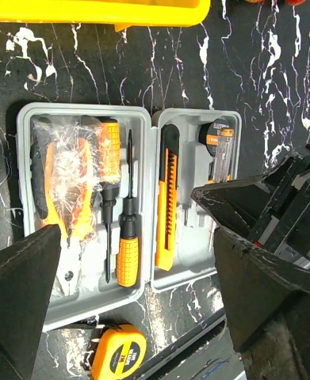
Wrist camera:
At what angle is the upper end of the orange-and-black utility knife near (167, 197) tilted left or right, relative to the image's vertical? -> 2 degrees right
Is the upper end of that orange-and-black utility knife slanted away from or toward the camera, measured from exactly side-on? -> toward
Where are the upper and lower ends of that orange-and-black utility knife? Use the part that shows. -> (170, 124) and (164, 270)
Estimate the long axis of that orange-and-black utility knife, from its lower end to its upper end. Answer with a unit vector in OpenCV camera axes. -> [0.03, -0.98, -0.22]
